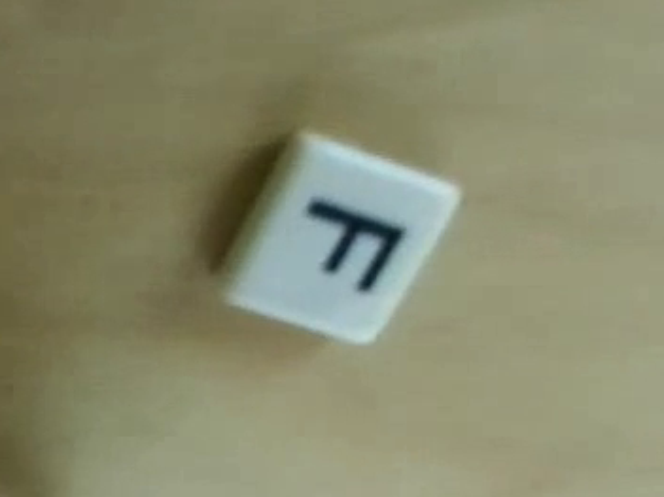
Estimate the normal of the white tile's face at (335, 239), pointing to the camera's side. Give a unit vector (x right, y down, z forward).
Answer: x=0.32, y=0.38, z=-0.87
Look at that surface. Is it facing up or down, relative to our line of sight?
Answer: Down
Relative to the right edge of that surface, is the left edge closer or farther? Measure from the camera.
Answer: Closer
